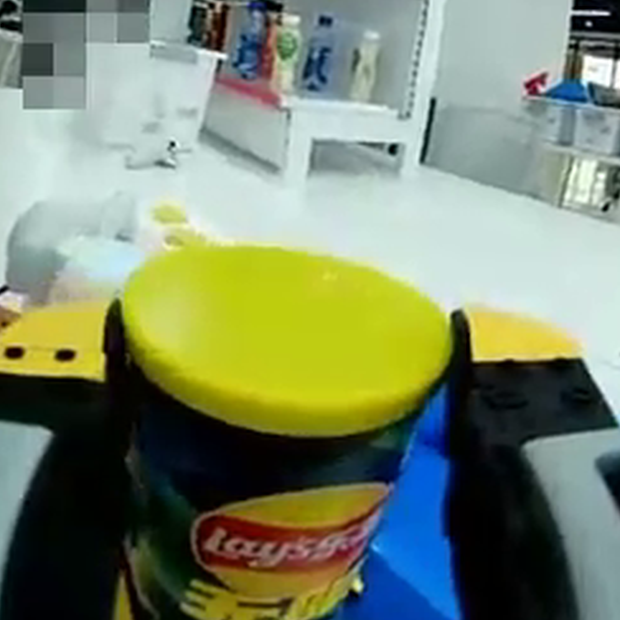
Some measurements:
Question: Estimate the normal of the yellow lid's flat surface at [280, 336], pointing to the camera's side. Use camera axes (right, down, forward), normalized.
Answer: [0.10, -0.83, -0.55]

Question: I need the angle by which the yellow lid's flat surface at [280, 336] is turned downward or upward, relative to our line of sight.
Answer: Upward by 53 degrees

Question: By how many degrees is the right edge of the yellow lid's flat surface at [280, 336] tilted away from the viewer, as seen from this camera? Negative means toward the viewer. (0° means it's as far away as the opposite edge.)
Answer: 8

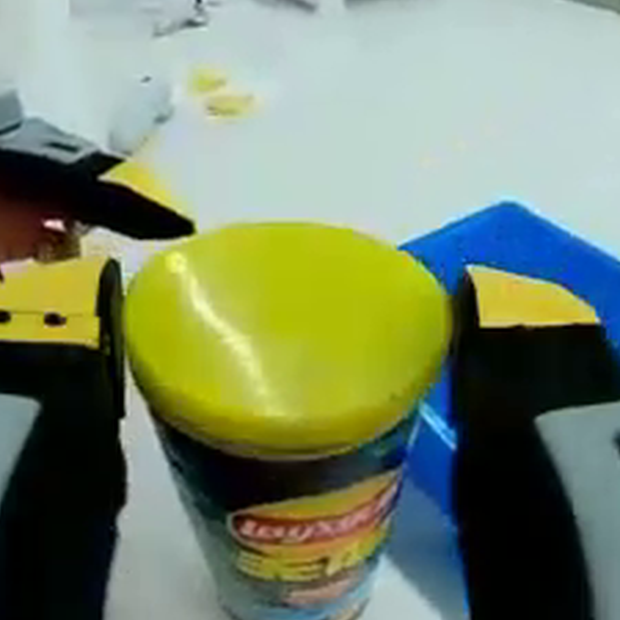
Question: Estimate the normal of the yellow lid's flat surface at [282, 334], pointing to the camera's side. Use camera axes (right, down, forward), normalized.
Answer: [0.02, -0.61, -0.79]

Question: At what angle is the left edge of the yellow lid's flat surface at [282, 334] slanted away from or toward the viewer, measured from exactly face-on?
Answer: 0 degrees

